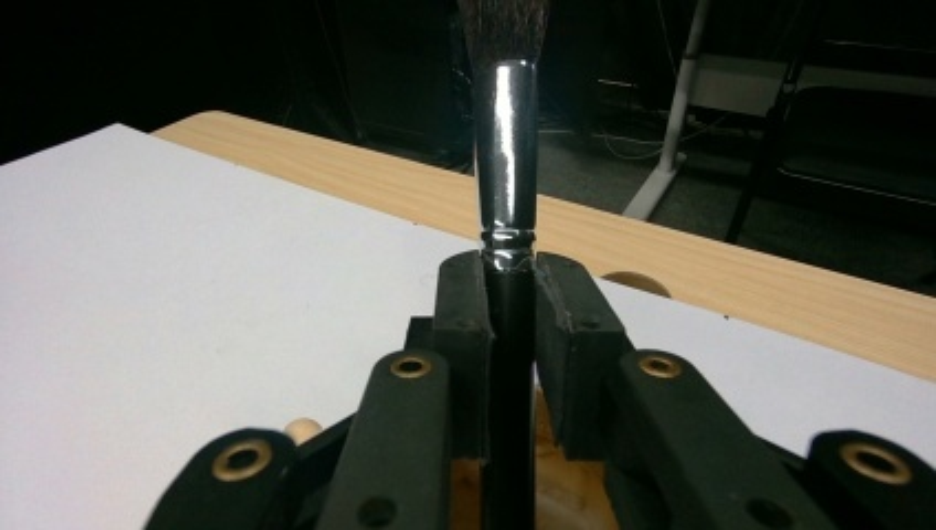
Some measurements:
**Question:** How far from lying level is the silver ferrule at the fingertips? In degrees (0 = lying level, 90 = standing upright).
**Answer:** 53 degrees

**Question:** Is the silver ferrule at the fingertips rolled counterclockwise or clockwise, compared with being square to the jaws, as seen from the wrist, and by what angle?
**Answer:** 1 degree counterclockwise

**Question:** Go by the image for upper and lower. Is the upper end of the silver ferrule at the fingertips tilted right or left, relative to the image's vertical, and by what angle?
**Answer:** 1 degree left

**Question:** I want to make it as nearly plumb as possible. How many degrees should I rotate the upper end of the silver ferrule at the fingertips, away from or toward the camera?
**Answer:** turn it 37 degrees toward the camera

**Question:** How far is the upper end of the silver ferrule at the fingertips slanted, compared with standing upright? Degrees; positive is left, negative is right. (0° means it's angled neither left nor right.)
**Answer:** 0

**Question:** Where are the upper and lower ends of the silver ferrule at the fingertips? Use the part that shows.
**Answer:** (506, 61) and (508, 270)

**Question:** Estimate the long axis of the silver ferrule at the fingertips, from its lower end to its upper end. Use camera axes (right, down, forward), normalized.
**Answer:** x=-0.01, y=-1.00, z=-0.07

